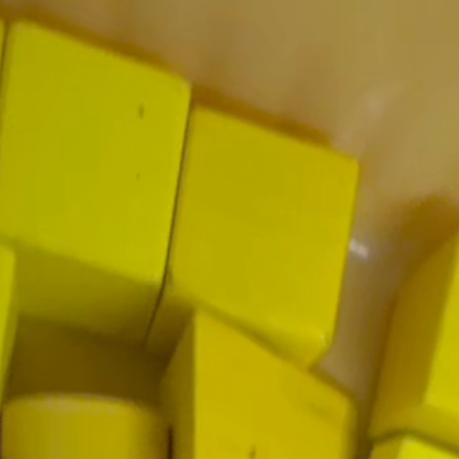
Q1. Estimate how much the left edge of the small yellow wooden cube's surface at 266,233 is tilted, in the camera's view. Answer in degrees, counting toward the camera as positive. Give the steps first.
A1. Normal (right, down, forward): (0.24, -0.36, -0.90)
Result: 17

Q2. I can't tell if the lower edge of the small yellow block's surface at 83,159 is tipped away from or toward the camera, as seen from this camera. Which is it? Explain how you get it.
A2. Normal (right, down, forward): (0.22, -0.38, -0.90)
Result: Toward the camera

